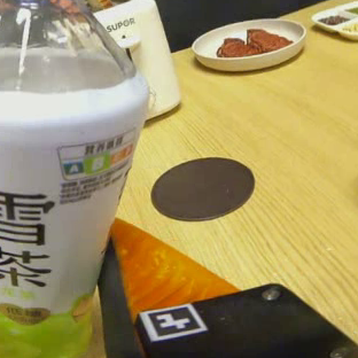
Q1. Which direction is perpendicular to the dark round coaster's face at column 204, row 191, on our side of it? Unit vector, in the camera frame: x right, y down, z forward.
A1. (-0.16, -0.73, -0.66)

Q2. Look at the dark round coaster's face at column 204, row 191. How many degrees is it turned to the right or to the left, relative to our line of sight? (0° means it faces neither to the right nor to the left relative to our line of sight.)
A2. 10° left.

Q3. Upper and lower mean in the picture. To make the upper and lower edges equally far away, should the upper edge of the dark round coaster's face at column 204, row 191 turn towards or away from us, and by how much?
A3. Turn it 46° towards us.

